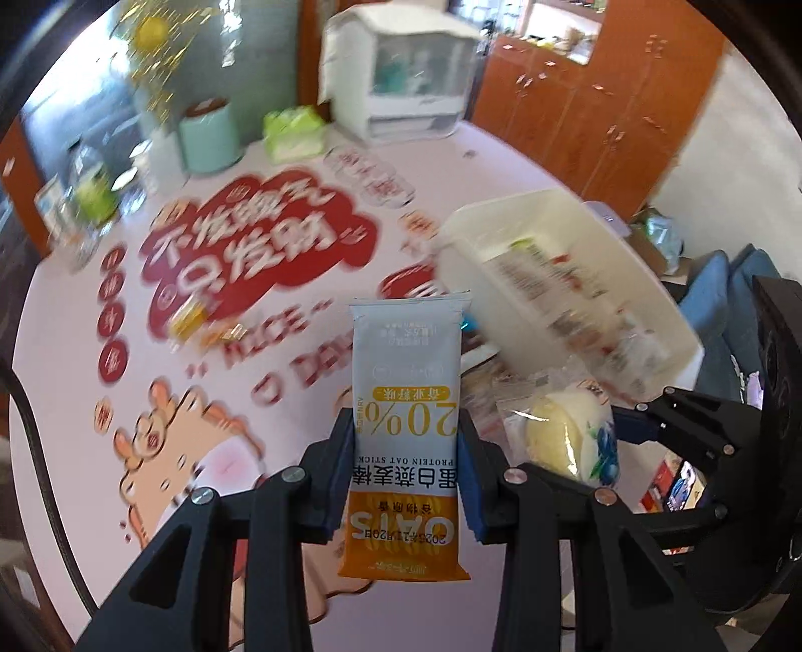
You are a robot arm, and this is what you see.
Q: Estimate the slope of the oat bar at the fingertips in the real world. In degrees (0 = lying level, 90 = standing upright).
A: 10°
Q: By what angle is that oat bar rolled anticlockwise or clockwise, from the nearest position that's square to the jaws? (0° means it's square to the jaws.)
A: 2° anticlockwise
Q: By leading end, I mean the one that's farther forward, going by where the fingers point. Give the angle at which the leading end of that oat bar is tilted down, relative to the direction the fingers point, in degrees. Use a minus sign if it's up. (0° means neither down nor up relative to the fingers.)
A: -55
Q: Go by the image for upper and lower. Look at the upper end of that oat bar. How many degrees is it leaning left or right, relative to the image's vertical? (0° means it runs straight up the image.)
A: 1° left
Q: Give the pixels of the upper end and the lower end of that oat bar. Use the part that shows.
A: x=400, y=293 and x=407, y=583
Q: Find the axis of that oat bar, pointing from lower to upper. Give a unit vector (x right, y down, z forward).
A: x=-0.02, y=-0.93, z=0.37
